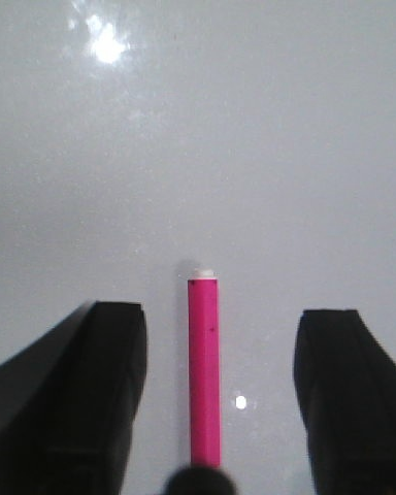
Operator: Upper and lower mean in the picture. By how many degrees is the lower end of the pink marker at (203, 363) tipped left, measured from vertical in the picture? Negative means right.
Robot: -1
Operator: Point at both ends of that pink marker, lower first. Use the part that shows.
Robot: (206, 467) and (202, 270)
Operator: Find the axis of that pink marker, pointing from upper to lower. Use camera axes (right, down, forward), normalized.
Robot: [0.02, 1.00, -0.01]
